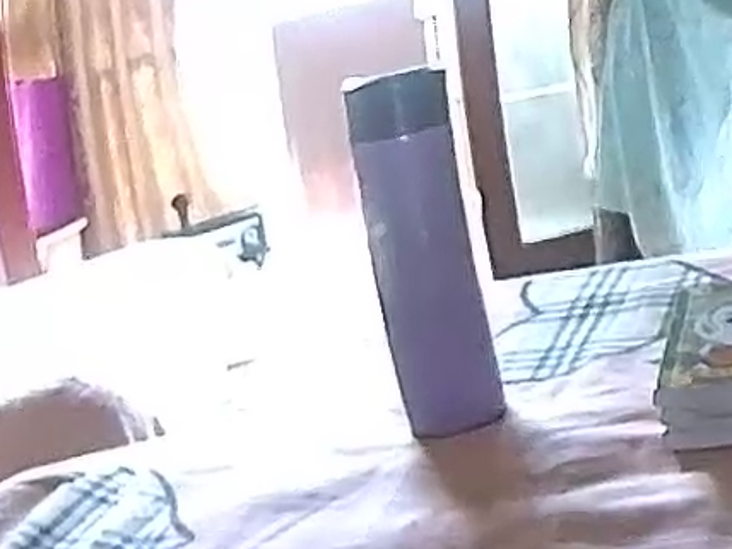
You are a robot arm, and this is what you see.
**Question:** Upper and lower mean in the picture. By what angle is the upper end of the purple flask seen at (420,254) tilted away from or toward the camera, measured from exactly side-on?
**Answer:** Toward the camera by 8°.

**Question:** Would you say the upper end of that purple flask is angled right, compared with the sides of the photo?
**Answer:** No.

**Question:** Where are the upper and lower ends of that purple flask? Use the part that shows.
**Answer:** (389,71) and (464,435)

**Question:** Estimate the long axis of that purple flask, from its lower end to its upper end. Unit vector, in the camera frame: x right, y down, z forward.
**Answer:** [-0.25, -0.96, -0.14]

